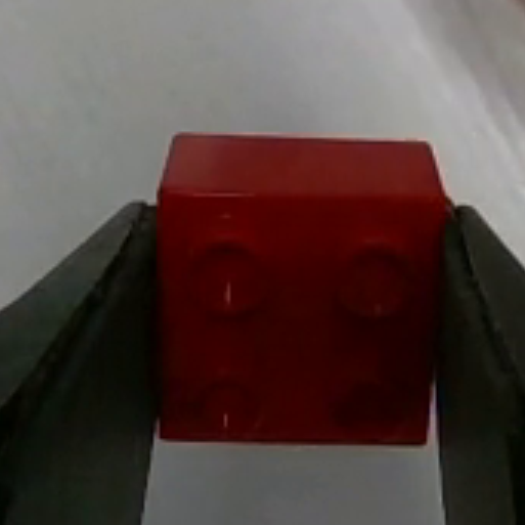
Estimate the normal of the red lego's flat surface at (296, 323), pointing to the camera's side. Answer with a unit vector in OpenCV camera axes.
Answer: (-0.01, 0.33, -0.94)
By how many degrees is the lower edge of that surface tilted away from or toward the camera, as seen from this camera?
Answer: away by 22 deg
